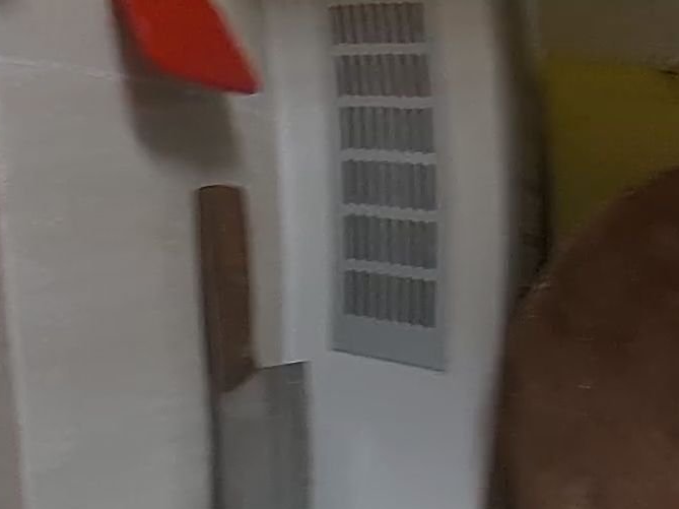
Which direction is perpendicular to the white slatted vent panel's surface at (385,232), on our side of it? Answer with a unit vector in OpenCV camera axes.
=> [-0.39, -0.02, -0.92]
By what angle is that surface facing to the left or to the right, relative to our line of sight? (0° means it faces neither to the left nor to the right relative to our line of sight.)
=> 20 deg left
